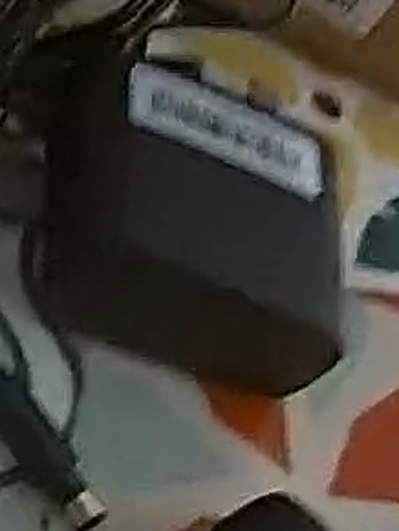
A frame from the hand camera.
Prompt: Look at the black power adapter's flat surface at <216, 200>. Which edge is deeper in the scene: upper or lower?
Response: upper

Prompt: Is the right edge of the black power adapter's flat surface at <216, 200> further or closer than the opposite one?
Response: further

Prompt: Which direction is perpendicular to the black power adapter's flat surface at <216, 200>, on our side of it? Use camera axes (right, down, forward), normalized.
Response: [0.49, -0.40, -0.78]

